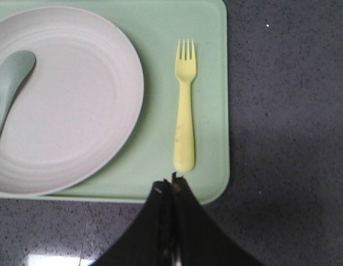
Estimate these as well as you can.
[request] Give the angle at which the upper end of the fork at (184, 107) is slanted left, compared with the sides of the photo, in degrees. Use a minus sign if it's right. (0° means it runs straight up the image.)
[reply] -1
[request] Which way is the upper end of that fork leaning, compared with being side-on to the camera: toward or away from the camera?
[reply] Away
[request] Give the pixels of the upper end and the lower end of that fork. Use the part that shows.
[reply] (185, 39) and (184, 172)
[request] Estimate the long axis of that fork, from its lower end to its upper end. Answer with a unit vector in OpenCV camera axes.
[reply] [0.03, -0.94, 0.33]
